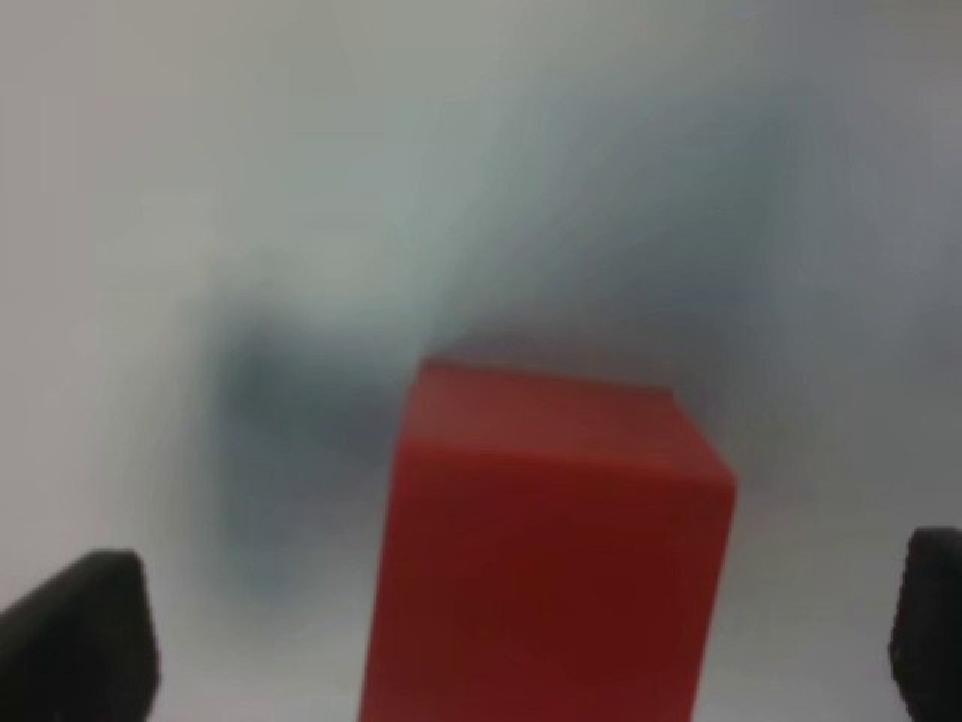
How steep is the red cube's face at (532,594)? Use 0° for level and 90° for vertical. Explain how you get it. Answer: Normal (right, down, forward): [0.01, 0.20, -0.98]
Up: [0.02, 0.19, -0.98]
Result: 1 deg.
